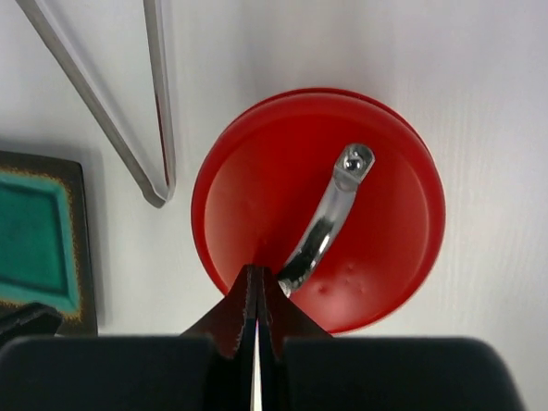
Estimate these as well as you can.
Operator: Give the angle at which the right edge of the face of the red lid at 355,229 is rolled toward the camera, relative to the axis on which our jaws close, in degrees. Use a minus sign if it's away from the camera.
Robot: 5
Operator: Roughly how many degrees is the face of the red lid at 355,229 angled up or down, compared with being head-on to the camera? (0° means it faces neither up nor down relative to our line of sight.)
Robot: down by 21°
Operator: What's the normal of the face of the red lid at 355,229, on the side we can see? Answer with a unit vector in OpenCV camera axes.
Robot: [-0.06, 0.29, -0.96]
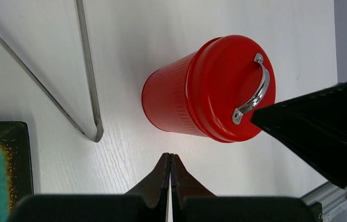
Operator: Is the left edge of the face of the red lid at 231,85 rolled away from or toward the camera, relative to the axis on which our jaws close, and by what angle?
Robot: toward by 25°
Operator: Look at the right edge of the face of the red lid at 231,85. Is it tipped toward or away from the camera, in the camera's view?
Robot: away
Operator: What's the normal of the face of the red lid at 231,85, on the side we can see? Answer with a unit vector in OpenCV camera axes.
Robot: [0.42, -0.05, -0.91]
